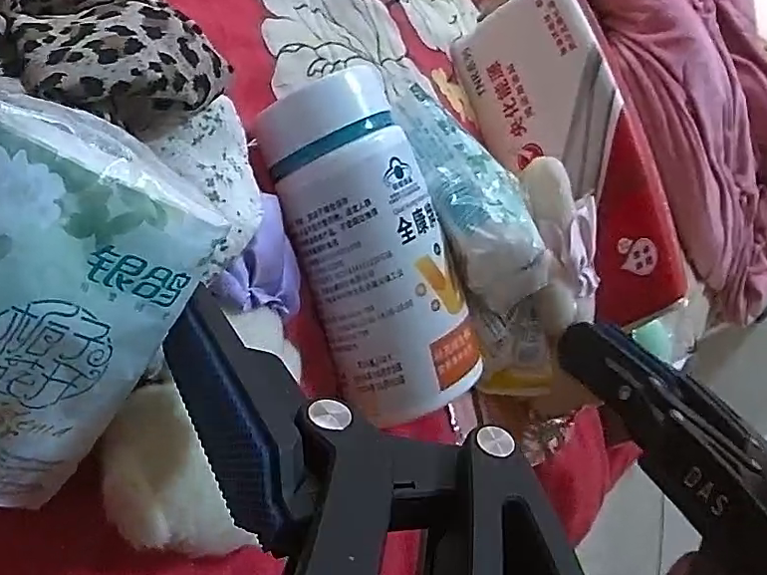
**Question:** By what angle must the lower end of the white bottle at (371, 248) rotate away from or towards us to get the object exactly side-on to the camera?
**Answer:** turn it 4 degrees towards us

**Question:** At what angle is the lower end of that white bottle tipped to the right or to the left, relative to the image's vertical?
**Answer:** 20 degrees right

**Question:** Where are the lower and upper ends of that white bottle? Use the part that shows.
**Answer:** (423, 416) and (301, 85)

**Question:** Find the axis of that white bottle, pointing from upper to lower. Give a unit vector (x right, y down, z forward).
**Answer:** [0.37, 0.92, 0.13]

